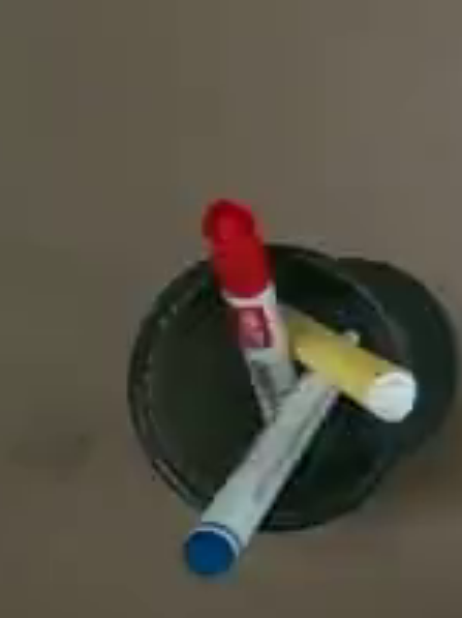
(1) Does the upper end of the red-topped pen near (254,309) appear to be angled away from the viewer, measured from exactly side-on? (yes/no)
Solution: No
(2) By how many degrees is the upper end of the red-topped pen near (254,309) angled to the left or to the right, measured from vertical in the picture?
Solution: 16° left
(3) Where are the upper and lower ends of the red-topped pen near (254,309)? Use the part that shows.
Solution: (224,199) and (284,416)
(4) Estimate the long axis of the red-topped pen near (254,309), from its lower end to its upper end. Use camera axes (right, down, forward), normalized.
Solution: x=-0.18, y=-0.66, z=-0.73
